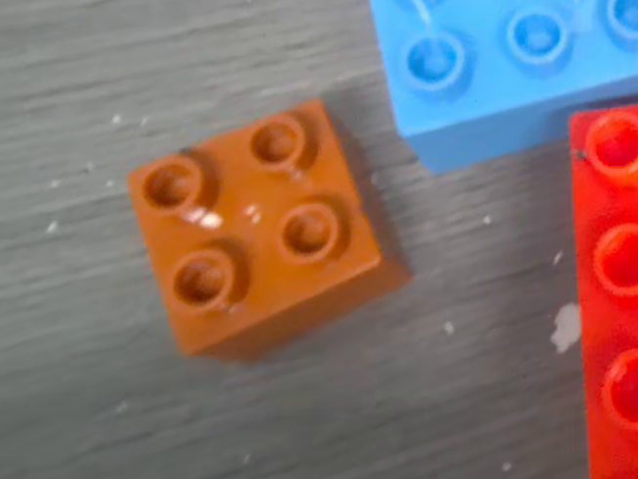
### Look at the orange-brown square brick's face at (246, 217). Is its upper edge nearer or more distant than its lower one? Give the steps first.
Normal (right, down, forward): [-0.32, -0.25, -0.91]
Result: more distant

